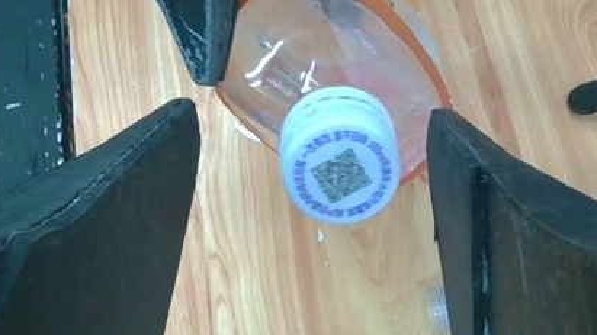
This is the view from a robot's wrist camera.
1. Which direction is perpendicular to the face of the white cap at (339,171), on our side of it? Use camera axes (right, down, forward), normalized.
x=-0.02, y=0.55, z=-0.84
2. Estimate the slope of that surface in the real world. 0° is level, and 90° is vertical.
44°
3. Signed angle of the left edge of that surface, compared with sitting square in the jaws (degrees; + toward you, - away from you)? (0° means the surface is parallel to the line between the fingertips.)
2
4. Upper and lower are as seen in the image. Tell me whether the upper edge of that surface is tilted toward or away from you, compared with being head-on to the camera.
toward
